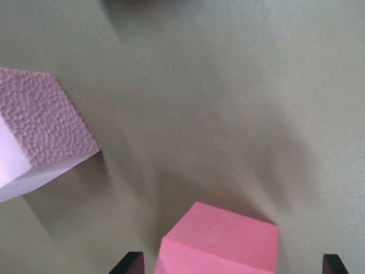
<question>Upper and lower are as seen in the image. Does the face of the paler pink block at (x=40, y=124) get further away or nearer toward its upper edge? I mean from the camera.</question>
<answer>further away</answer>
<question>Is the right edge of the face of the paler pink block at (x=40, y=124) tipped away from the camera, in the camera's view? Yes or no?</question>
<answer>yes</answer>
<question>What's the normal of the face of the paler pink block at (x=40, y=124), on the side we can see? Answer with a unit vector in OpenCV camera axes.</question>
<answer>(0.81, -0.50, -0.32)</answer>
